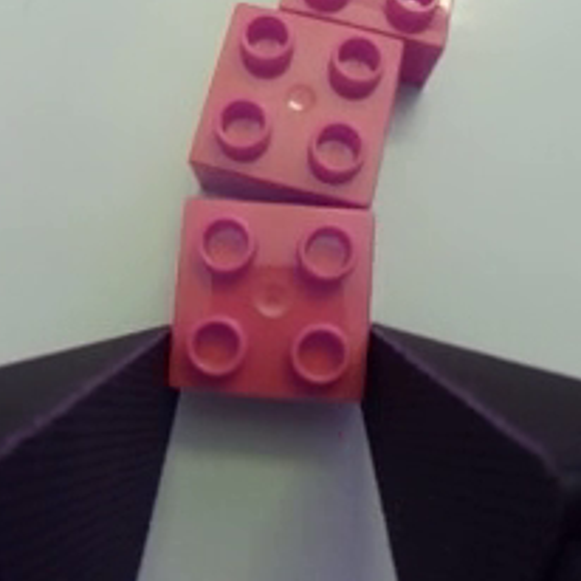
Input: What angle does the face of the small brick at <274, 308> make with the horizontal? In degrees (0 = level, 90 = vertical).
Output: 6°
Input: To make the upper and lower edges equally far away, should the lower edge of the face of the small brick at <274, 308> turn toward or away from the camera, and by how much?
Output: Turn it 4° toward the camera
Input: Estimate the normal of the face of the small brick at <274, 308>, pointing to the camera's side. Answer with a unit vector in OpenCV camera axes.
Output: [0.01, 0.04, -1.00]
